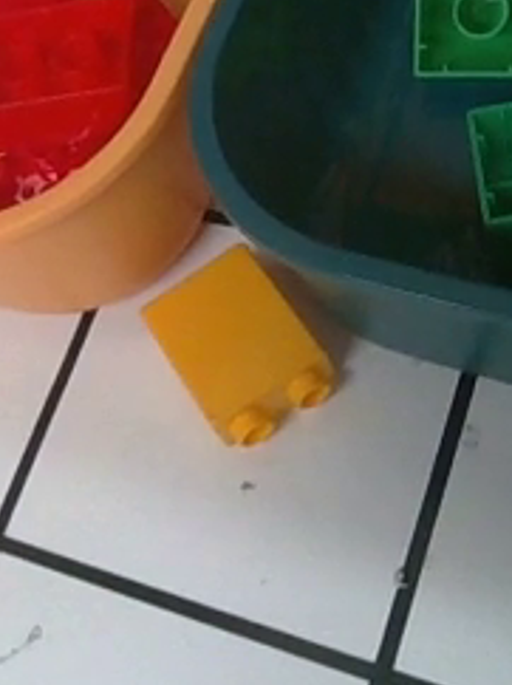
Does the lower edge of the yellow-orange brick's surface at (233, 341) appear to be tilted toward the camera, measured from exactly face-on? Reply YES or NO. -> YES
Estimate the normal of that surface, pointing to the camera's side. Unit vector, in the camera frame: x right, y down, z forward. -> x=-0.25, y=-0.41, z=-0.88
